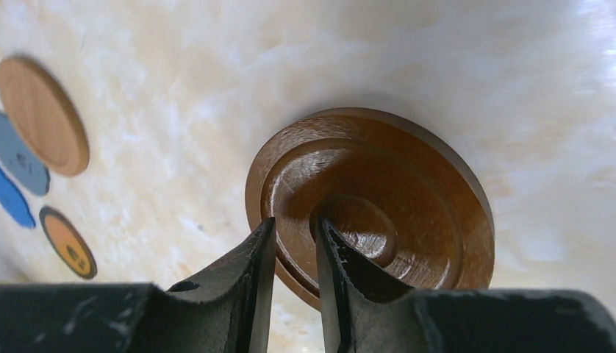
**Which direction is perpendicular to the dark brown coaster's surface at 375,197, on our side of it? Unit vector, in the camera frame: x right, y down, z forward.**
(-0.45, 0.38, -0.81)

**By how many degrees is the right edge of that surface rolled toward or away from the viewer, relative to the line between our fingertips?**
Toward by 28 deg

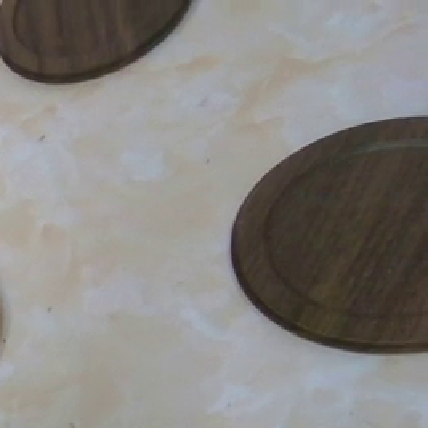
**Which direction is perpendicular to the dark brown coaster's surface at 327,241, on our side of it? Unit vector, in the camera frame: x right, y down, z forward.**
(-0.05, -0.51, -0.86)

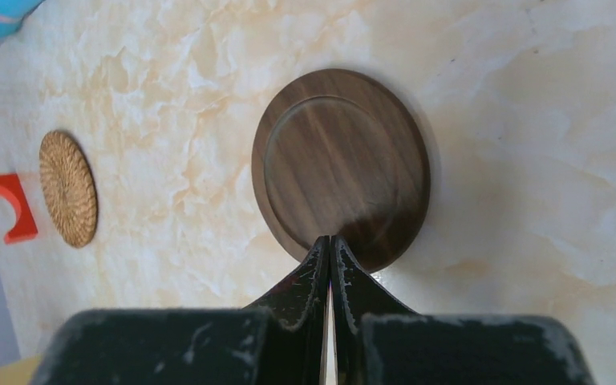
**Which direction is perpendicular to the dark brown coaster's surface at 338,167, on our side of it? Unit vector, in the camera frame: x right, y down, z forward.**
(-0.62, 0.15, -0.77)

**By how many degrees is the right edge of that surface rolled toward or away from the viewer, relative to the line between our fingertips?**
Toward by 34 deg

